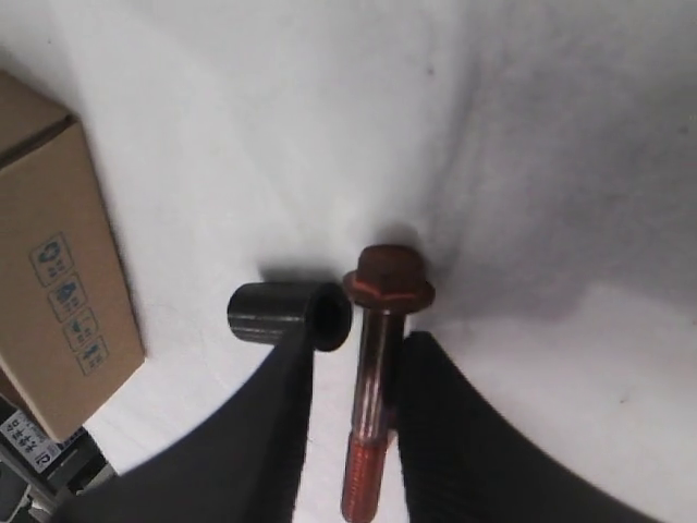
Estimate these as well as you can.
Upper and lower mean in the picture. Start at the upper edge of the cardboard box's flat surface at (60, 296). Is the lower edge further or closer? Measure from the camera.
Further

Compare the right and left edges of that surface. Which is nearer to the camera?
Left

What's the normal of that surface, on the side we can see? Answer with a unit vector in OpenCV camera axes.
(0.82, 0.51, -0.28)

